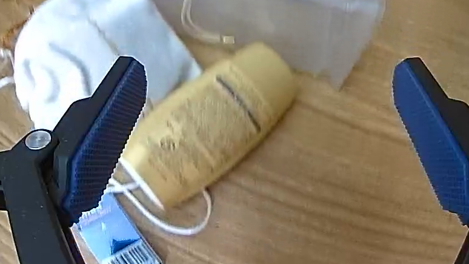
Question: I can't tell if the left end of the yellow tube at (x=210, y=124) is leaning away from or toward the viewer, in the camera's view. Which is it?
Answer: toward the viewer

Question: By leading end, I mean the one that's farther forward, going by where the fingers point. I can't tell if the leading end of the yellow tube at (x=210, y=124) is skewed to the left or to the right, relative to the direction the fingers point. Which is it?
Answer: to the right

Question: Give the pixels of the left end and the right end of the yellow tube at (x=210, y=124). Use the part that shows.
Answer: (x=137, y=186) and (x=281, y=58)

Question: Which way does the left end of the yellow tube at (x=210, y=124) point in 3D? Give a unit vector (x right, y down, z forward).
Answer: (-0.67, 0.66, -0.33)

